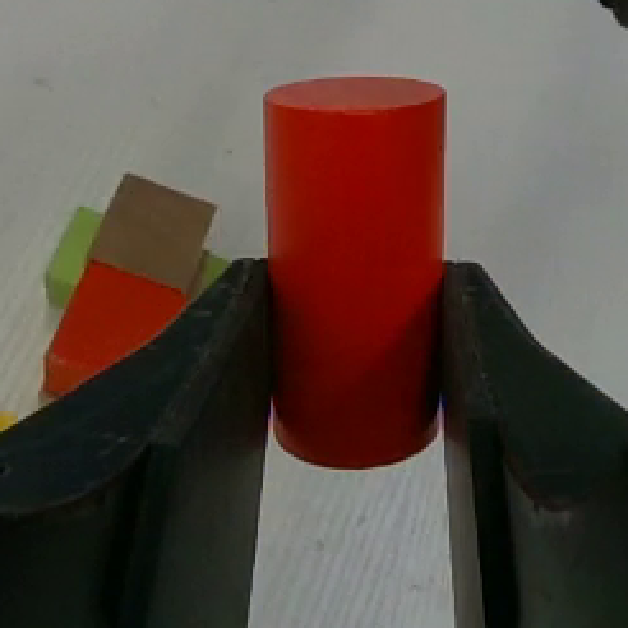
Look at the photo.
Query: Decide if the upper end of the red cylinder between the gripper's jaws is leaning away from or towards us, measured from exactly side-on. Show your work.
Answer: Ends: upper column 347, row 77; lower column 361, row 466
Axis, lower to upper (right, down, forward): [-0.05, -0.91, -0.41]
Result: towards us
